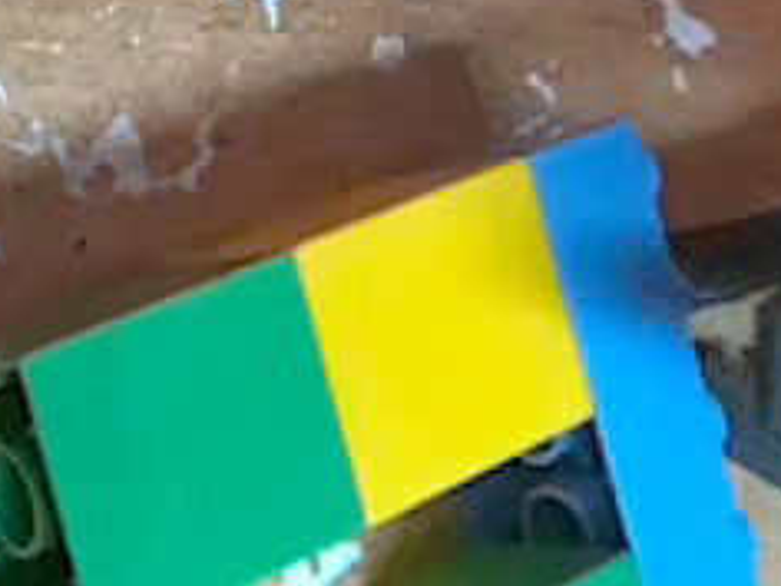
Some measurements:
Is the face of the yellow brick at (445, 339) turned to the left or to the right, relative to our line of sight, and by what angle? Right by 39 degrees
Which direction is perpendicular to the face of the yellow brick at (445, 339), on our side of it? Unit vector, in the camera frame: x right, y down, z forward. (0.60, -0.04, -0.80)
